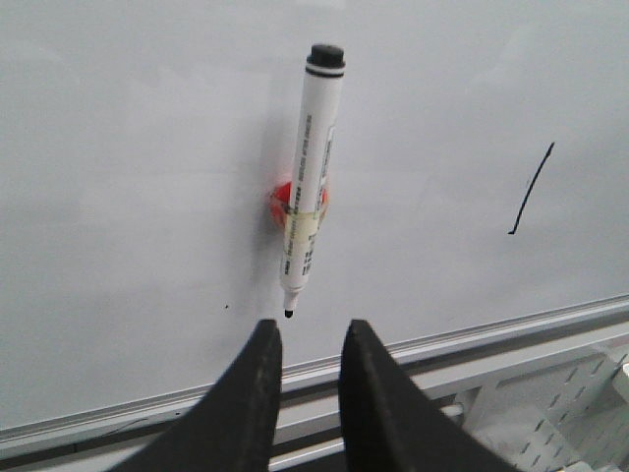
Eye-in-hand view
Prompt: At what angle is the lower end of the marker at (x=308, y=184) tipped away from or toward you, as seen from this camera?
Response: Away by 29°.

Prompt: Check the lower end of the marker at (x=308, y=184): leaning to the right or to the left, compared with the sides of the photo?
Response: Left.

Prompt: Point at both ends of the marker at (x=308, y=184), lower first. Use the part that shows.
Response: (x=288, y=317) and (x=328, y=45)

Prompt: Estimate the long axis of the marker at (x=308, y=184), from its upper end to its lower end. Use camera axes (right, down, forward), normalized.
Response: x=-0.14, y=0.83, z=0.54

